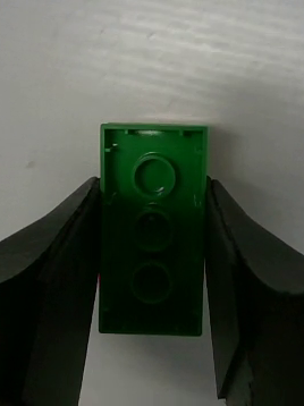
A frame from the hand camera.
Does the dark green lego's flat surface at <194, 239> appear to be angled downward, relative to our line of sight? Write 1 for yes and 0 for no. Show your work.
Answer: Normal (right, down, forward): [-0.03, 0.12, -0.99]
Result: 1
